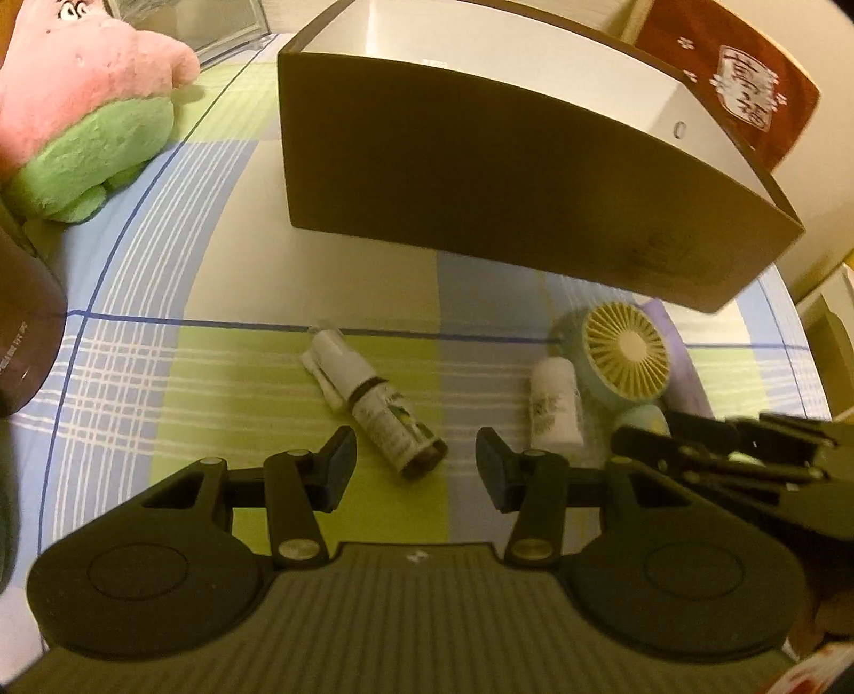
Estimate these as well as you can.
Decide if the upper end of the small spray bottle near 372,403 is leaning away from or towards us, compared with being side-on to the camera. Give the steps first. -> Ends: upper 311,336; lower 434,468
Axis, lower to upper (right, down, forward): (-0.67, -0.59, 0.44)
Result: Away from us
